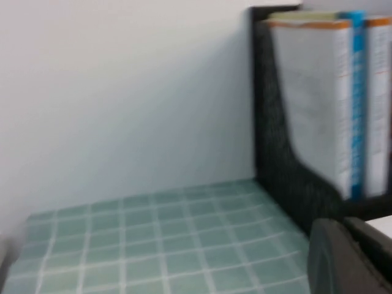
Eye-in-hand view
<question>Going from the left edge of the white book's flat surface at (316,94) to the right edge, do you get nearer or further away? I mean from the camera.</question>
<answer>nearer</answer>
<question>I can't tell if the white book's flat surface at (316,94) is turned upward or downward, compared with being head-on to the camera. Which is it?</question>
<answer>downward</answer>
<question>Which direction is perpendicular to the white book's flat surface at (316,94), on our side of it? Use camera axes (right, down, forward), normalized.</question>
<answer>x=-0.96, y=0.22, z=-0.18</answer>
